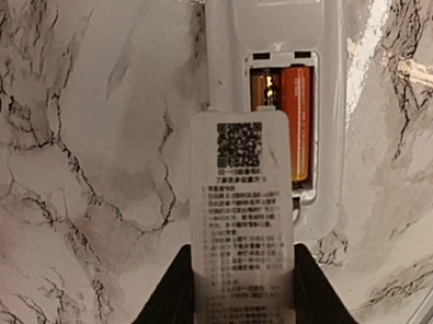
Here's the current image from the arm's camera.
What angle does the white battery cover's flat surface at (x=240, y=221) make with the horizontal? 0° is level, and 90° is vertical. 27 degrees.
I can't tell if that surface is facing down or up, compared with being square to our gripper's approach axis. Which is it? Up.
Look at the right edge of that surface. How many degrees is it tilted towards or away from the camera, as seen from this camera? 0 degrees.
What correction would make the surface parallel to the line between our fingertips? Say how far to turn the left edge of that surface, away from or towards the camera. Turn it away from the camera by 1 degree.
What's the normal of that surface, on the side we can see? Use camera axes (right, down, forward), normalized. (-0.07, -0.06, -1.00)
